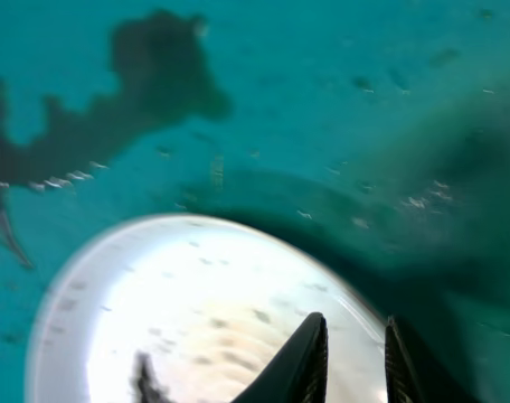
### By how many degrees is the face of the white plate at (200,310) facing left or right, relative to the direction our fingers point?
left by 16 degrees

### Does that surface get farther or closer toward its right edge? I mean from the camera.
closer

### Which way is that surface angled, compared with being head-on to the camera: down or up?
down

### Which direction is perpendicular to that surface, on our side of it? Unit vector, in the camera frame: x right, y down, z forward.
[-0.51, 0.10, -0.86]

